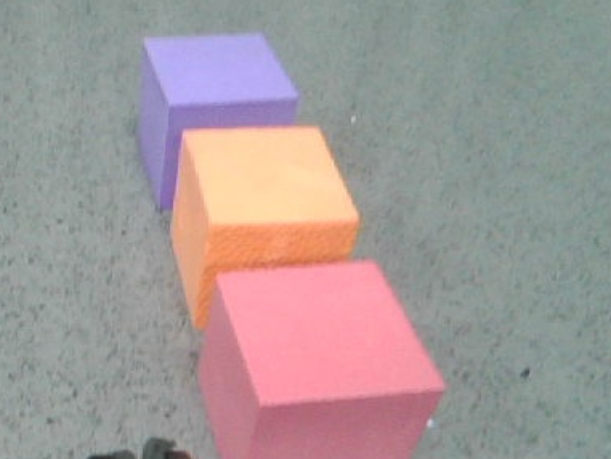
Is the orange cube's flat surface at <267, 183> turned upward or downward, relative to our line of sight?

Upward.

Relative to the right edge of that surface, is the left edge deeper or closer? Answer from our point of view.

Closer.

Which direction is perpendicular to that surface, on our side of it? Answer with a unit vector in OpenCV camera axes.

[0.18, -0.76, -0.62]

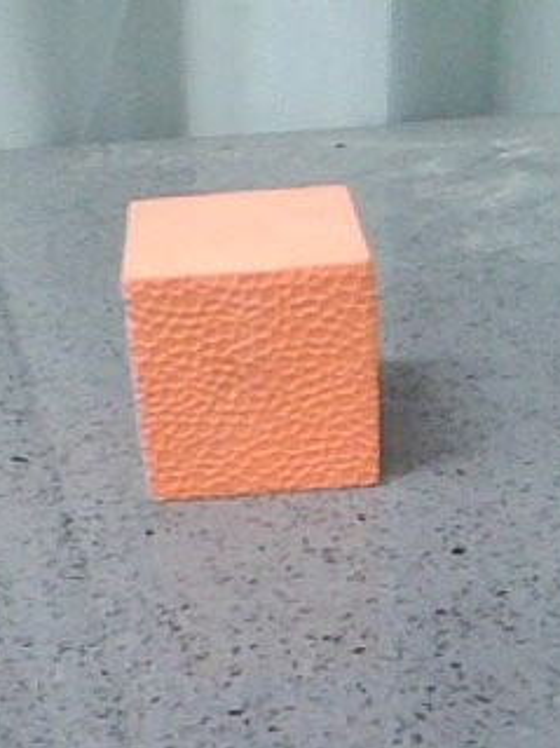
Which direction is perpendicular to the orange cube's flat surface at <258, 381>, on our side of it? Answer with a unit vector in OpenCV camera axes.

[0.07, 0.41, -0.91]

